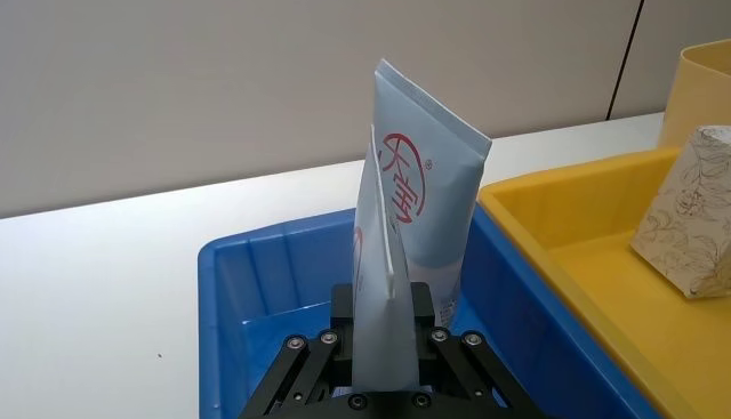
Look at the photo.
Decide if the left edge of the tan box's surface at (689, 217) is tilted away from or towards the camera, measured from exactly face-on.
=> away from the camera
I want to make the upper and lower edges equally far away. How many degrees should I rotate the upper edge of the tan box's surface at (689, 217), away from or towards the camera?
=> turn it 5 deg away from the camera
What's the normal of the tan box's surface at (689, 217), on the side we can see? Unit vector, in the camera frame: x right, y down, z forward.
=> (-0.96, 0.08, -0.26)
